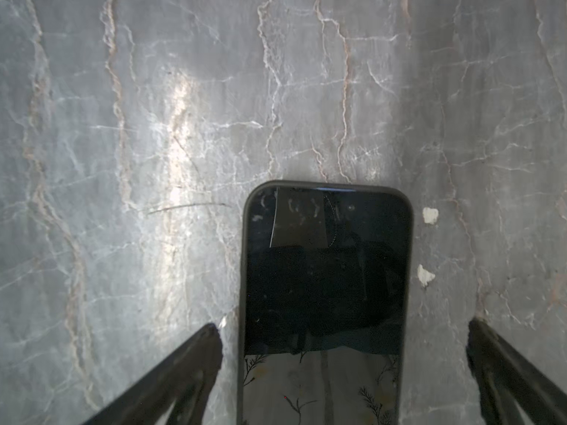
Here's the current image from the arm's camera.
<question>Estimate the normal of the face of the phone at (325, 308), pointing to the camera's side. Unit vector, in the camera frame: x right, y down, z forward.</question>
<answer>[-0.02, 0.16, -0.99]</answer>
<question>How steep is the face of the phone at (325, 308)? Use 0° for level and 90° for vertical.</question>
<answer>2 degrees</answer>
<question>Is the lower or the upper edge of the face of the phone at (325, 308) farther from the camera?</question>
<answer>the lower edge</answer>
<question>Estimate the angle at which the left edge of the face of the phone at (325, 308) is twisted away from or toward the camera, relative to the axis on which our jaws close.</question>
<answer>11 degrees toward the camera</answer>
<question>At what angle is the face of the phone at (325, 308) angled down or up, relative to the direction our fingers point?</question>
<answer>21 degrees up</answer>
